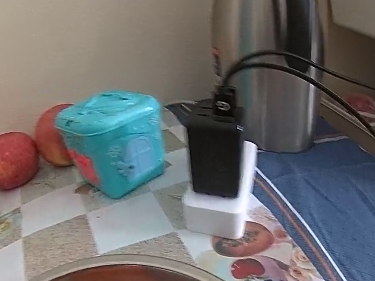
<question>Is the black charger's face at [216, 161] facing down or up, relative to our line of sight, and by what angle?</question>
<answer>down by 33°</answer>
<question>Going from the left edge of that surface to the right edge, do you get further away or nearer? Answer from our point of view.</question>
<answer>nearer</answer>
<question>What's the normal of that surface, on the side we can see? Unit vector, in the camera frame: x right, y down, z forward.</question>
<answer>x=-0.19, y=0.49, z=-0.85</answer>
